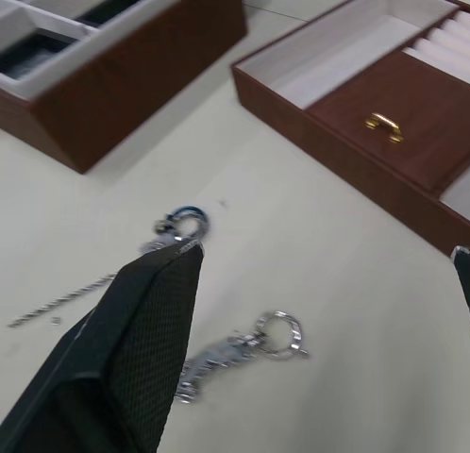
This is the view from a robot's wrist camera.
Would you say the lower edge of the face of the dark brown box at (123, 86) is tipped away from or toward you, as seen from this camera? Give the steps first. Normal (right, down, forward): x=0.77, y=0.42, z=-0.48
Result: away
